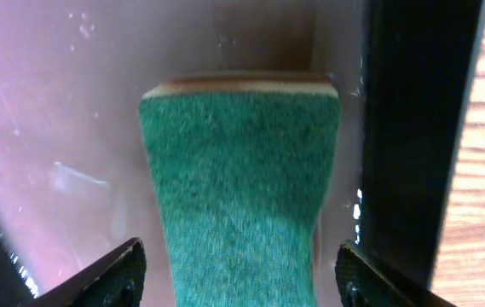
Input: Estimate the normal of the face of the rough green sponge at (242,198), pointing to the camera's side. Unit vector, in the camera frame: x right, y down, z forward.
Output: (-0.07, 0.40, -0.92)
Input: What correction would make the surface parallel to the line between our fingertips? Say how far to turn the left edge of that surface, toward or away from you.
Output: Turn it toward me by 4°
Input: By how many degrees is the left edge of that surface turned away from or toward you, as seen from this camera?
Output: Away by 5°
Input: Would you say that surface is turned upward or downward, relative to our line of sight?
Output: Down
